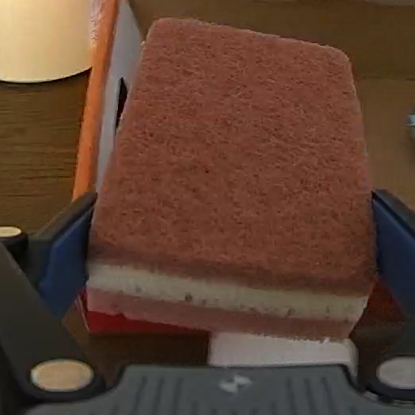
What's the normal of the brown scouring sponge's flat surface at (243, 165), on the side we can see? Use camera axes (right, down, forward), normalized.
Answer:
x=0.10, y=-0.60, z=-0.80
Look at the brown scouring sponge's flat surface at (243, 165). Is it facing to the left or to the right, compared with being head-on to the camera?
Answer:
Right
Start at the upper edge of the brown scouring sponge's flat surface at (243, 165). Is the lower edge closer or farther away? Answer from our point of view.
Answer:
Closer
